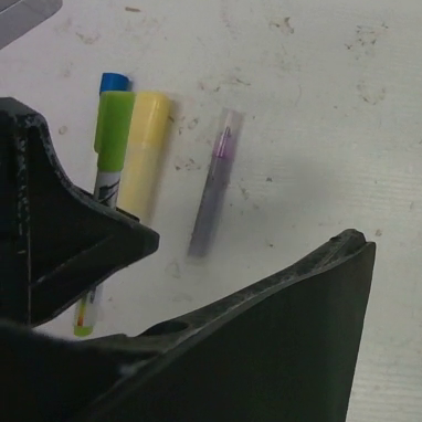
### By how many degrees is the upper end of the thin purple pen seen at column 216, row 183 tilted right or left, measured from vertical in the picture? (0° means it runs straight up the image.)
right by 14°

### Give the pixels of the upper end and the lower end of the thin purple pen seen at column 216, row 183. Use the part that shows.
column 234, row 110 and column 197, row 258

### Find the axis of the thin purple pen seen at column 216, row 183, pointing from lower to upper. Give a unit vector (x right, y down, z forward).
(0.20, -0.98, -0.03)

